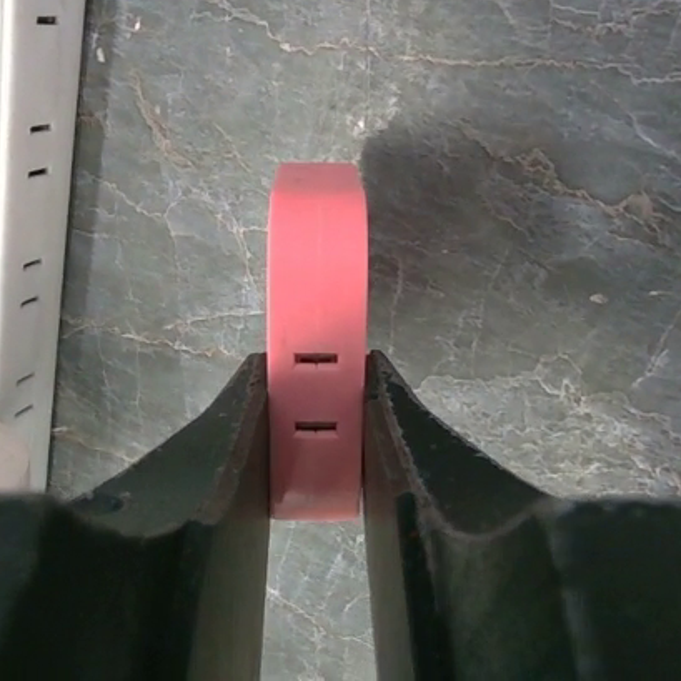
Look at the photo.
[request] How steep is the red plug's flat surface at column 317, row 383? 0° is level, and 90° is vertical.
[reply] 25 degrees.
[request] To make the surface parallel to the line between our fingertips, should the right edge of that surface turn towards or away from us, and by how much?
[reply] 0 degrees.
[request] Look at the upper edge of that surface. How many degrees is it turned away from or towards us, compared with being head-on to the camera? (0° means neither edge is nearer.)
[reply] 21 degrees towards us.
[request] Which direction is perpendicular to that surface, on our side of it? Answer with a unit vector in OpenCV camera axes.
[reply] x=0.02, y=0.30, z=-0.95
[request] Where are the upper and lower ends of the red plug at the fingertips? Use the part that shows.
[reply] column 319, row 162 and column 314, row 520
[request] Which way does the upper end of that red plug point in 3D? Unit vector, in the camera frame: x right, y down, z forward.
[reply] x=0.02, y=-0.96, z=-0.28
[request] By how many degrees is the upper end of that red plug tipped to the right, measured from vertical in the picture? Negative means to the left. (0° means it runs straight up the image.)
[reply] 1
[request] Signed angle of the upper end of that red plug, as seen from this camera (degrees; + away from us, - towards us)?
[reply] -17
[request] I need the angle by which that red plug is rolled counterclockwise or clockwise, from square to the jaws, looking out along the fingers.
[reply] 1 degree clockwise.
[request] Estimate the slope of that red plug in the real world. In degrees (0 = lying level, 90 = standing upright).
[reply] 7 degrees.
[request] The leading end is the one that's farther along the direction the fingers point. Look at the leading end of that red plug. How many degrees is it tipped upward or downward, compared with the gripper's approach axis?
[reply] 51 degrees upward.
